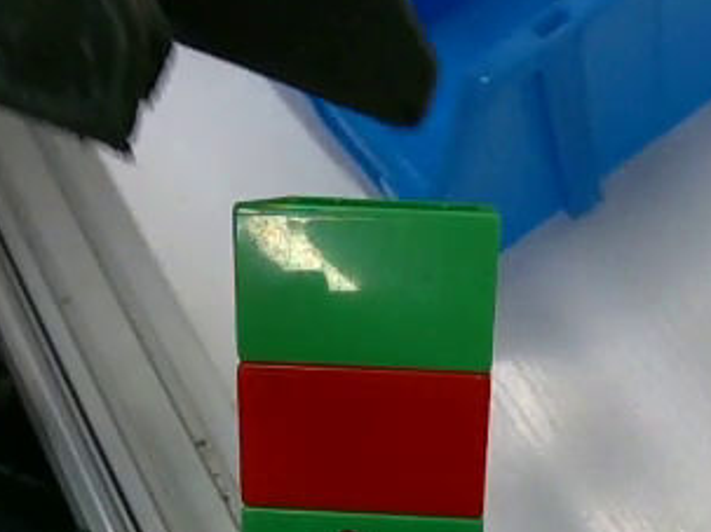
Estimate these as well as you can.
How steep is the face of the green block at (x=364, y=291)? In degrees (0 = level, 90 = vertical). 38 deg
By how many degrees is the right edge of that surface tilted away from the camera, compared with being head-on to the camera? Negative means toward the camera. -6
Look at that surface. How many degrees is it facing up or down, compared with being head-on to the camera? 7 deg down
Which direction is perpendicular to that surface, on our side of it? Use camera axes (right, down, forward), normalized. x=-0.11, y=0.10, z=-0.99
